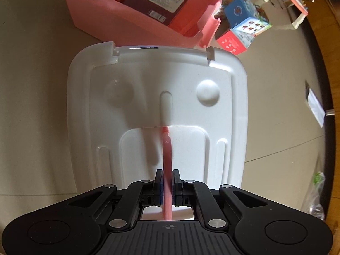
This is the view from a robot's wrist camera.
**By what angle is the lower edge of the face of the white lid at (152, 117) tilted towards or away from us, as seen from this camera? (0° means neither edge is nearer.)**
7 degrees away

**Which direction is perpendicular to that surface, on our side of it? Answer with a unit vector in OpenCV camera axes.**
(0.22, 0.18, -0.96)

